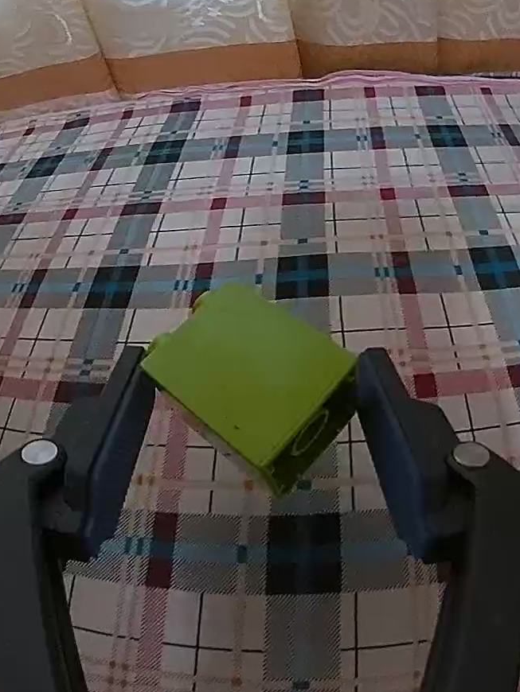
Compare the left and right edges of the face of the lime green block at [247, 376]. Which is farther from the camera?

The left edge.

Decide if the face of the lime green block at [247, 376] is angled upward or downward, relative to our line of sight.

Upward.

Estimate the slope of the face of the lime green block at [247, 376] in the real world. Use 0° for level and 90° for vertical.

7°.

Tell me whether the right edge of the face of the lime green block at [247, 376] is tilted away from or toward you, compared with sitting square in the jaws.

Toward me.

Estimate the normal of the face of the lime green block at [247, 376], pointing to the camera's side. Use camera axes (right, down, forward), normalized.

x=-0.13, y=-0.47, z=-0.87

